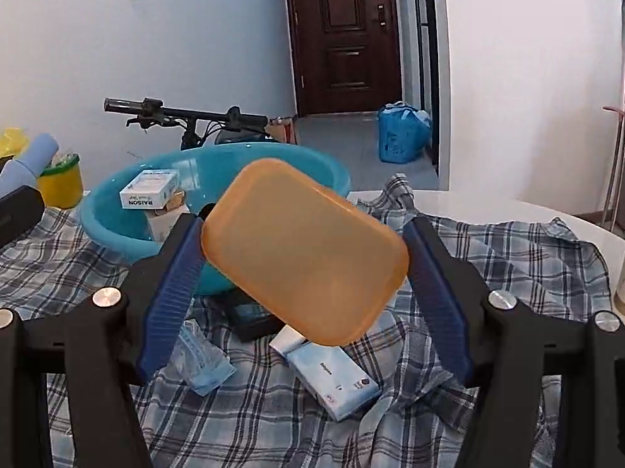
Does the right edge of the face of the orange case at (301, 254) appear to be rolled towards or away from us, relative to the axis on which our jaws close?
towards

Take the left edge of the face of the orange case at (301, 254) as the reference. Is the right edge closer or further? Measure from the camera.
closer

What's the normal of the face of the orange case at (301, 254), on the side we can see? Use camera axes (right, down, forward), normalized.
x=-0.19, y=-0.12, z=-0.97

